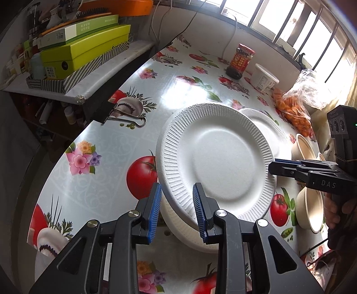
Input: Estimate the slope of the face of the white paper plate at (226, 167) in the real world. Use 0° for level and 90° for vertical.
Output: 7°
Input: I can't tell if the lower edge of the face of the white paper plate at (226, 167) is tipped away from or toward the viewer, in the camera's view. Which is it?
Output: toward
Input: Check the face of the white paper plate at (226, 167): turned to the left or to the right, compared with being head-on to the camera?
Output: right
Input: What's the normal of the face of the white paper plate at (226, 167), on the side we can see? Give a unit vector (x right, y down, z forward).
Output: x=0.24, y=-0.43, z=-0.87
